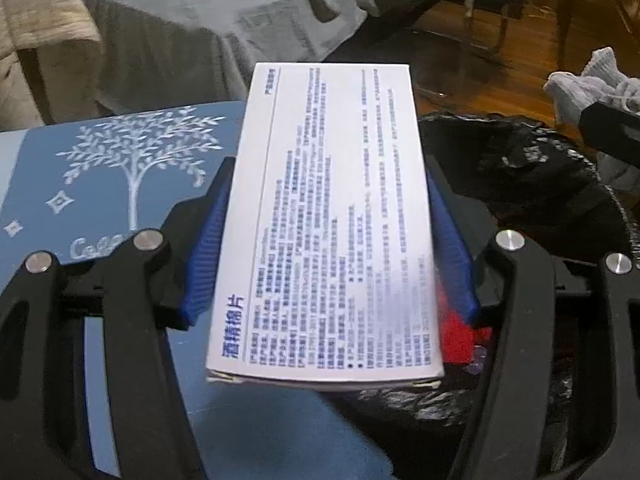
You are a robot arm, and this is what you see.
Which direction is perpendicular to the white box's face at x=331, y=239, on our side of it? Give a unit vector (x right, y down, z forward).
[-0.01, -0.35, -0.94]
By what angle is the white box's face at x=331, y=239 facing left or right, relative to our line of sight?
right by 1°
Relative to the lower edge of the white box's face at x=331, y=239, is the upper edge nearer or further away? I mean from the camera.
further away
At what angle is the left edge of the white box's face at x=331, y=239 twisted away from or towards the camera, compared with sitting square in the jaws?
0°
